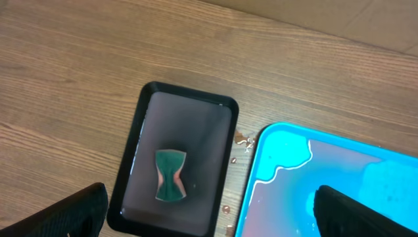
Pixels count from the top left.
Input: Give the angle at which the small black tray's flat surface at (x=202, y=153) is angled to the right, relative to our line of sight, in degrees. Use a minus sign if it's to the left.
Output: -2
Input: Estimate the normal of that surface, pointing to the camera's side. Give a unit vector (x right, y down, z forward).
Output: [0.00, -0.18, -0.98]
